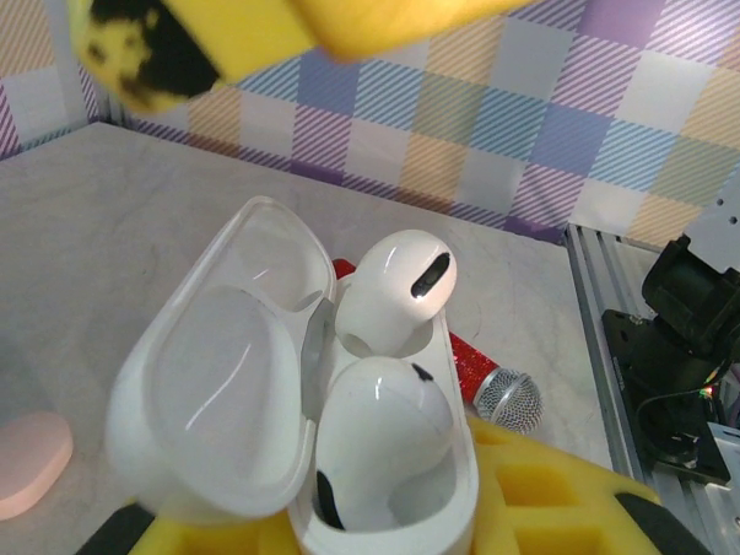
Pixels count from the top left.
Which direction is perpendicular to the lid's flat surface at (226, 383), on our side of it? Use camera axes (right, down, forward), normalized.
x=0.67, y=-0.66, z=-0.33
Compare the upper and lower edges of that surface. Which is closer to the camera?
Lower
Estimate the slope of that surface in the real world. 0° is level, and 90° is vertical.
34°
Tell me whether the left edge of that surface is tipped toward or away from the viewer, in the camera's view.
Toward
